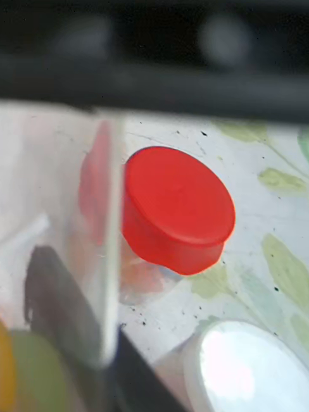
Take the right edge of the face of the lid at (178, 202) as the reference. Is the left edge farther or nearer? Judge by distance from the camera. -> nearer
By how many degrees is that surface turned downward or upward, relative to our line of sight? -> 31° up
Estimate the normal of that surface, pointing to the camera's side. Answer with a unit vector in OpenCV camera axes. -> [0.39, -0.45, -0.80]
